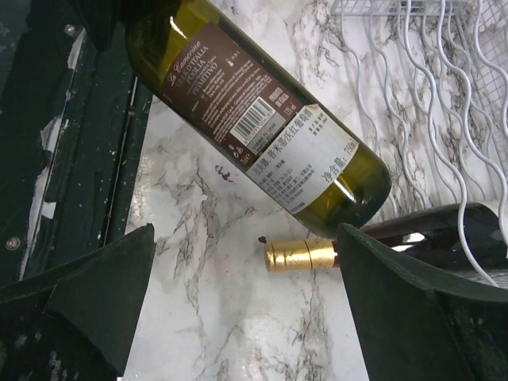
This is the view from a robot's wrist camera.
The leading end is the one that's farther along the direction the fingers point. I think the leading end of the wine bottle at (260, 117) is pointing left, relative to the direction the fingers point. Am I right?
Yes.
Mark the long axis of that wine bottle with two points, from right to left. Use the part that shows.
(369, 219) and (135, 1)
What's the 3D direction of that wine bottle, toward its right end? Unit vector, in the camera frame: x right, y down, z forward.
(0.74, 0.67, 0.07)
